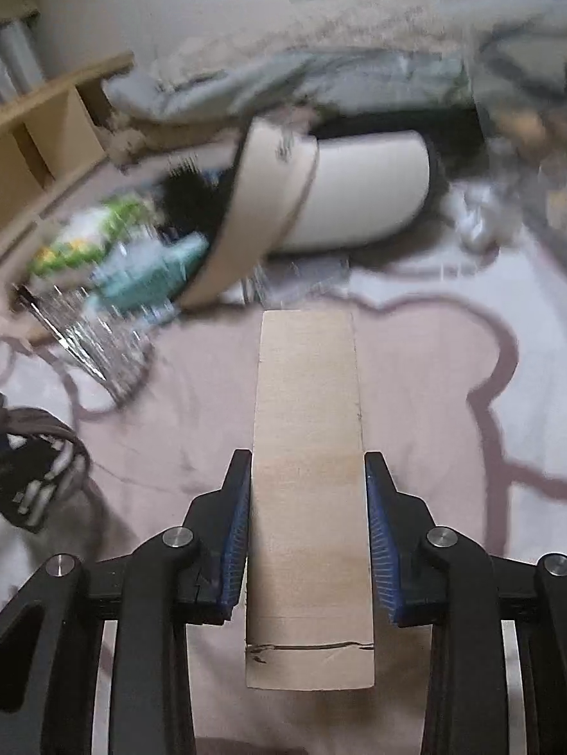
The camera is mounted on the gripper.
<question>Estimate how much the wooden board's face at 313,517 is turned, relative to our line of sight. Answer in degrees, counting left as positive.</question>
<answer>0</answer>
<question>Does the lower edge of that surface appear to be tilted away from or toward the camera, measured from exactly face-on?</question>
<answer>Toward</answer>
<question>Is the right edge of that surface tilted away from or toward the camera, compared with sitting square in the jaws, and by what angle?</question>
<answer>Toward by 1 degree</answer>
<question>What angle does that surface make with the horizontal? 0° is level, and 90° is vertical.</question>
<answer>16 degrees</answer>
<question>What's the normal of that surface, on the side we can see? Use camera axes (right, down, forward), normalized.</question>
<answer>[-0.07, -0.54, -0.84]</answer>
